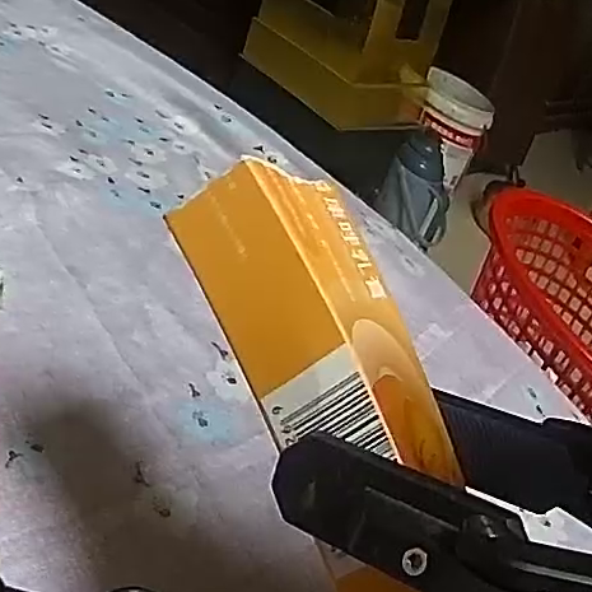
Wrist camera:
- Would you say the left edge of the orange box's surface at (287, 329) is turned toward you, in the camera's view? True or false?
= False
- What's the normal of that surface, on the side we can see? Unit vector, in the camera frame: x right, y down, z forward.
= x=-0.34, y=-0.02, z=-0.94
